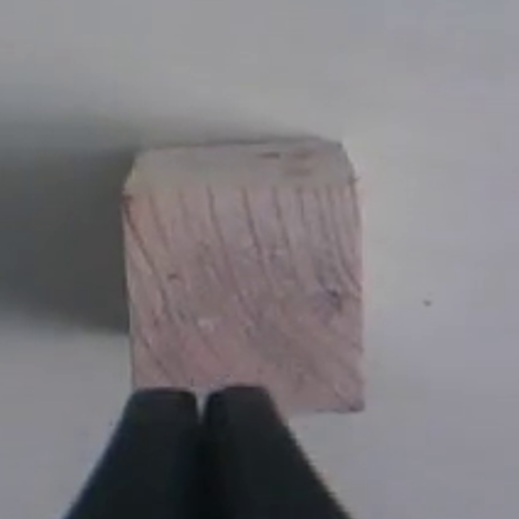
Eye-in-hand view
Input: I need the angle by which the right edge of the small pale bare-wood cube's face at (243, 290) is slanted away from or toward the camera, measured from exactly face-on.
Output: 1 deg away from the camera
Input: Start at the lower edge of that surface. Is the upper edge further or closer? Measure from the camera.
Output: Closer
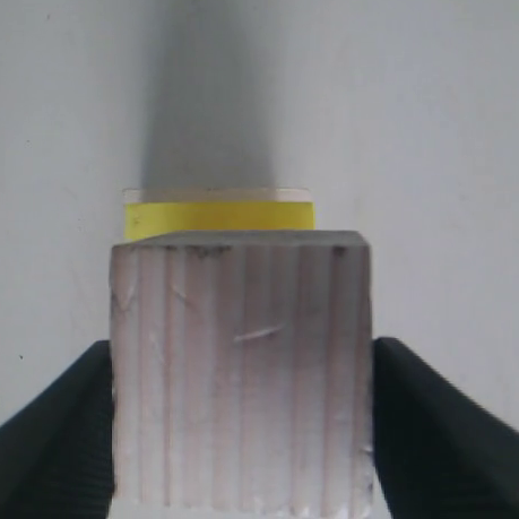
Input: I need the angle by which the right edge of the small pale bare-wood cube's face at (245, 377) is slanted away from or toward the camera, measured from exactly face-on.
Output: 6 deg toward the camera
